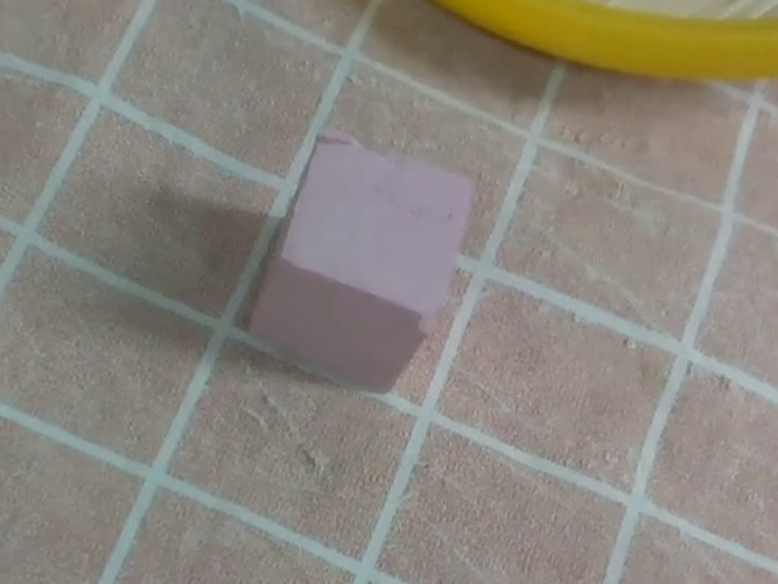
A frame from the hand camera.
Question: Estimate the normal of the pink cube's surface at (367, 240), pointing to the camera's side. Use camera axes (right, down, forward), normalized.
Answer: x=0.29, y=-0.50, z=-0.82

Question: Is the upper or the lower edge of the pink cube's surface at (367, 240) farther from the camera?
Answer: The upper edge.

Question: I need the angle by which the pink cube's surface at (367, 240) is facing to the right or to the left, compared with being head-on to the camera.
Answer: 19° to the right.

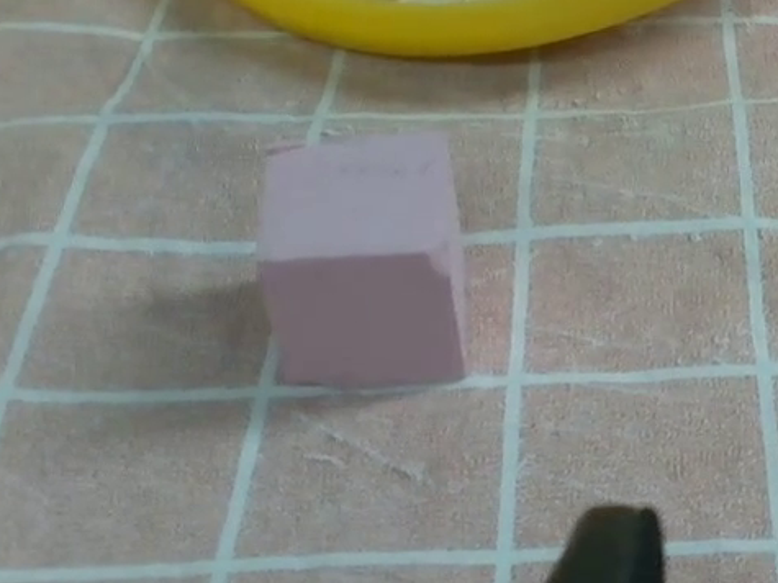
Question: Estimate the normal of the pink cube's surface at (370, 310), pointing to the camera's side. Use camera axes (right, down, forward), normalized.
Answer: x=-0.07, y=0.69, z=-0.72

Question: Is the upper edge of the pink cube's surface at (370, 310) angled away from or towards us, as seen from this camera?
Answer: Towards us.

